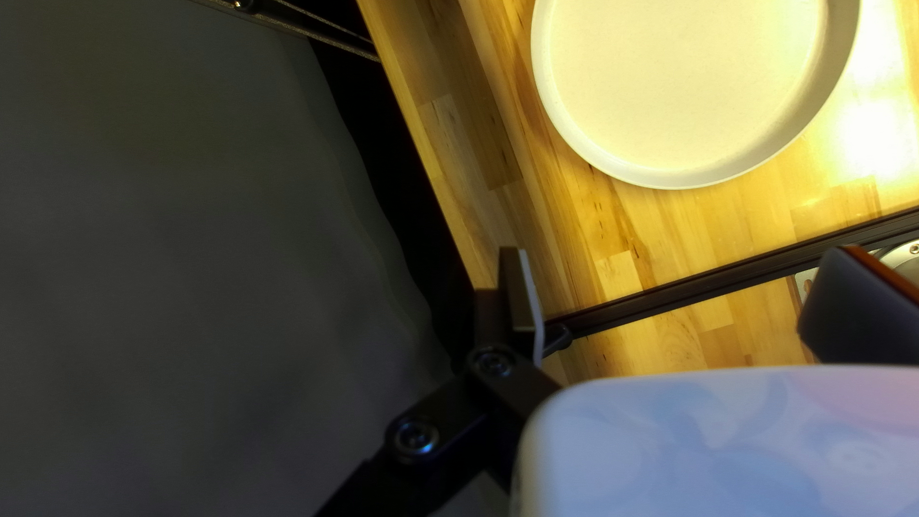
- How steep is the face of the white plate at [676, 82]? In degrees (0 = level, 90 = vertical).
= 2°
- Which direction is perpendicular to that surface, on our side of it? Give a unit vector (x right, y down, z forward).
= x=-0.14, y=0.24, z=-0.96
